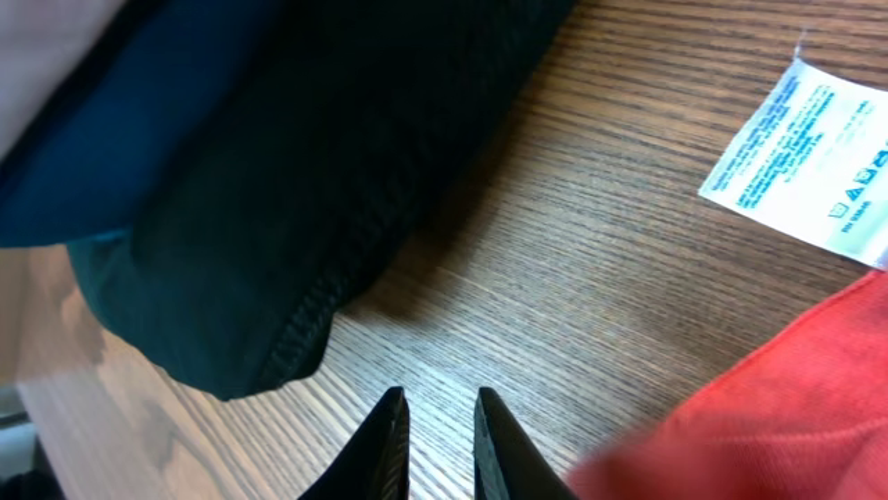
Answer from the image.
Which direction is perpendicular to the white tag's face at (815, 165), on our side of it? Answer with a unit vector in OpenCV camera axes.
x=-0.57, y=-0.01, z=-0.82

